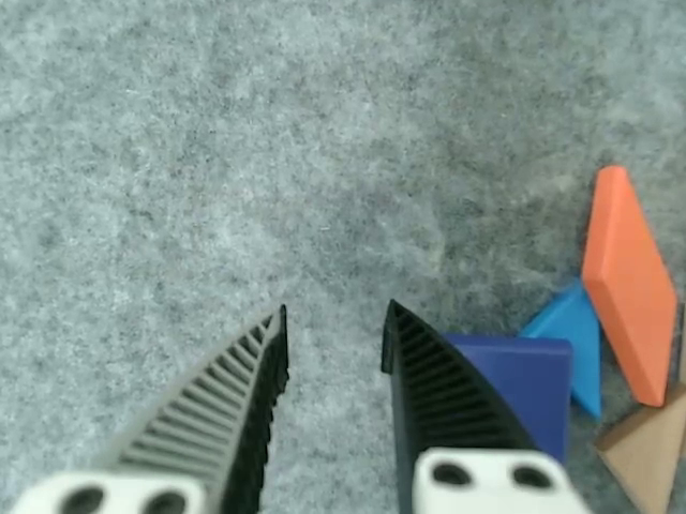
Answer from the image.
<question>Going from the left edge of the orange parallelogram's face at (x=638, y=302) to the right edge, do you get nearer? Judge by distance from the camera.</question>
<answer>No</answer>
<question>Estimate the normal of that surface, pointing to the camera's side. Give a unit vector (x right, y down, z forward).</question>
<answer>x=0.46, y=0.04, z=-0.89</answer>
